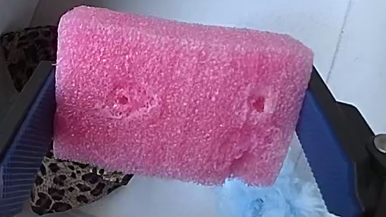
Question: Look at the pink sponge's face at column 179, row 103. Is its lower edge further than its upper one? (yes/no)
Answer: Yes.

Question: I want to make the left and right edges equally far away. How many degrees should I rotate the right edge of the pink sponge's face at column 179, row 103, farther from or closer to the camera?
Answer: 0 degrees.

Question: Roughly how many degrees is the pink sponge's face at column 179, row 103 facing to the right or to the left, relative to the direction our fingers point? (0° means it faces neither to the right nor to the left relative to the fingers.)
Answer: 2 degrees to the left.

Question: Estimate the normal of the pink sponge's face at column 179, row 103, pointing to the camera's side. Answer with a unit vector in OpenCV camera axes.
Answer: (0.03, 0.41, -0.91)

